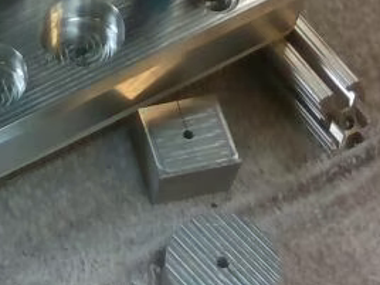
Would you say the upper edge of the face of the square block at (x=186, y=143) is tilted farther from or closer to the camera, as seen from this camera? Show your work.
Normal (right, down, forward): [0.10, -0.49, -0.87]
Result: Farther from the camera
